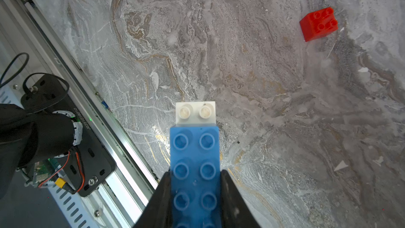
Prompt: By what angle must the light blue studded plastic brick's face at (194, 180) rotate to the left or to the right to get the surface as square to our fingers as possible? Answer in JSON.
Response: {"turn": "left", "degrees": 1}

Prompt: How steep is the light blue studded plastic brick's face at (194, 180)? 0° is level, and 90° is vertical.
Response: 6°

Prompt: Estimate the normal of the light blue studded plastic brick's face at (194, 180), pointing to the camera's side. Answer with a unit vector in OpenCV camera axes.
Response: (0.04, -0.01, -1.00)

